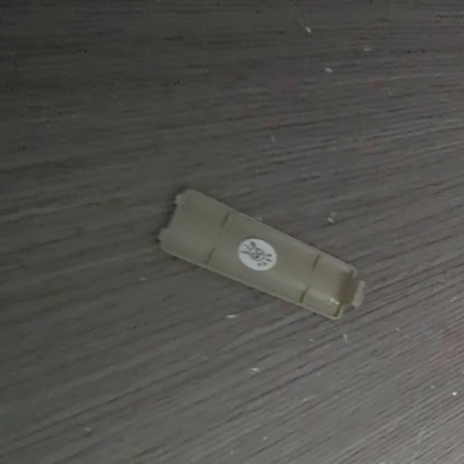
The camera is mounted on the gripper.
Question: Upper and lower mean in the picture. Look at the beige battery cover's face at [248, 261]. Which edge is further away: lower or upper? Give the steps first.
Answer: Normal (right, down, forward): x=0.25, y=-0.19, z=-0.95
Result: upper

